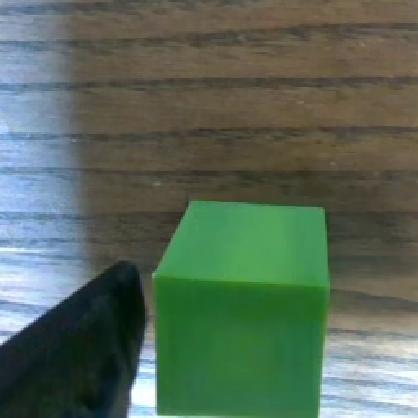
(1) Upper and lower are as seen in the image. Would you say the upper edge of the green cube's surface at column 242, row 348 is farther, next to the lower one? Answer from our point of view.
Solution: no
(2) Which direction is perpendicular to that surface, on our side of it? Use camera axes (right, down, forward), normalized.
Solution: x=-0.14, y=0.38, z=-0.91
